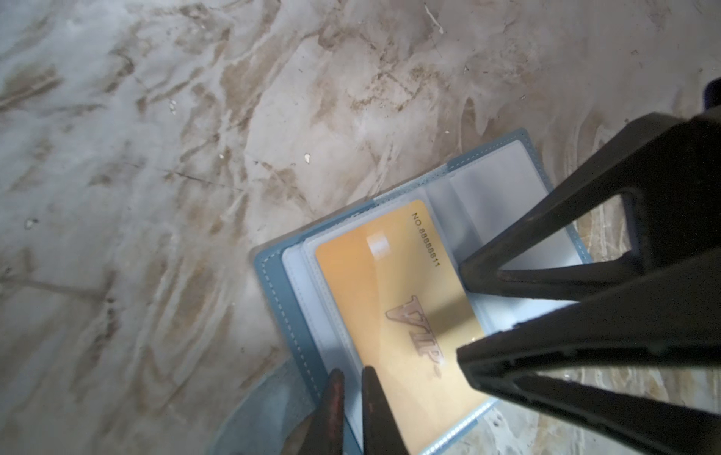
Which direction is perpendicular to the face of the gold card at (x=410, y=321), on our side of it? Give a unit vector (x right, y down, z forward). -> x=0.25, y=-0.18, z=-0.95
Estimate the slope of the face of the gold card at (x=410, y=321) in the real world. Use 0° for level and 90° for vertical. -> 1 deg.
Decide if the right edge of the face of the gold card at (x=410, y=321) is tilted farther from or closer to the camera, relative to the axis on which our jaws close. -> Farther from the camera.
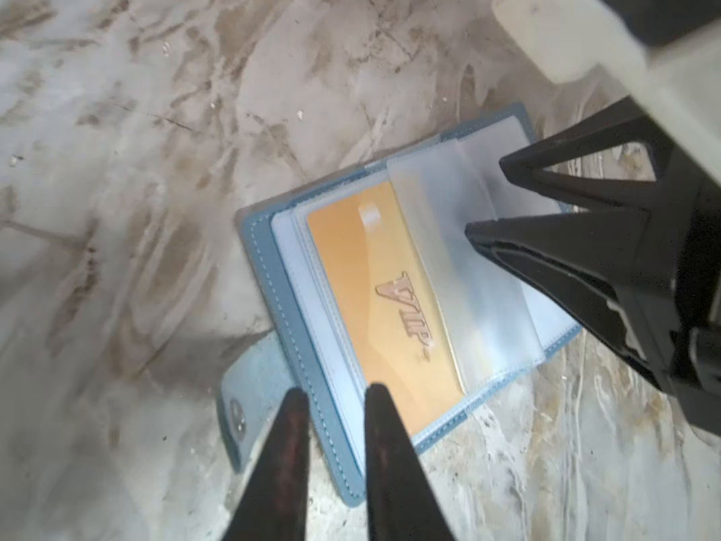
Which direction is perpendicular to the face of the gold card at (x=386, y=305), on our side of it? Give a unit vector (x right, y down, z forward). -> x=0.42, y=-0.06, z=-0.91
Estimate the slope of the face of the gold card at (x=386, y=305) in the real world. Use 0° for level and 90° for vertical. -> 1 deg.
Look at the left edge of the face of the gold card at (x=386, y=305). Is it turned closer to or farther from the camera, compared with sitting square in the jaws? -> Closer to the camera.
